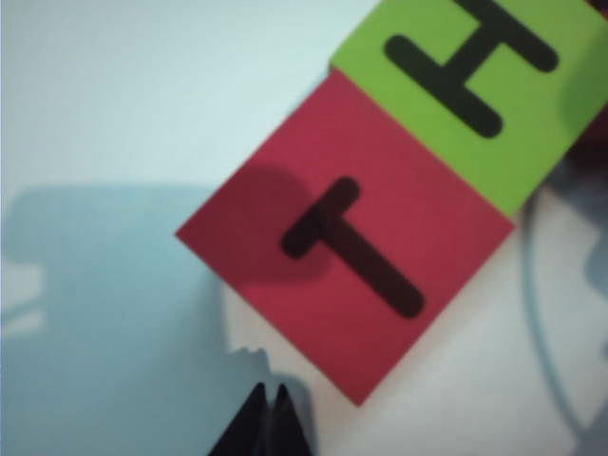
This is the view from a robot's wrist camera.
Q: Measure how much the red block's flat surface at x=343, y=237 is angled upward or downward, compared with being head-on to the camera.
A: 7 deg upward
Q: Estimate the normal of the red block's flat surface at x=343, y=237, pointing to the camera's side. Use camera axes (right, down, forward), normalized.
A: (0.01, -0.14, -0.99)
